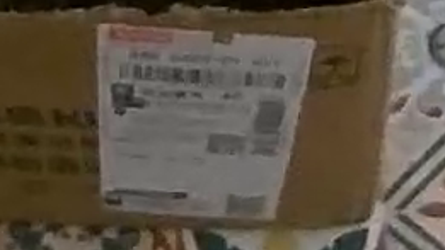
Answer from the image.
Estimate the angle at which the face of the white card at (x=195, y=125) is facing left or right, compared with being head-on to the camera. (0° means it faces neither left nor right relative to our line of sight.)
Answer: left by 3 degrees
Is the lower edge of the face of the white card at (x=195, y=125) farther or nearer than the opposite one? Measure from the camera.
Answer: farther
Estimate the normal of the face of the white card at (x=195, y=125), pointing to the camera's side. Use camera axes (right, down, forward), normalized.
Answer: [-0.01, 0.82, -0.57]
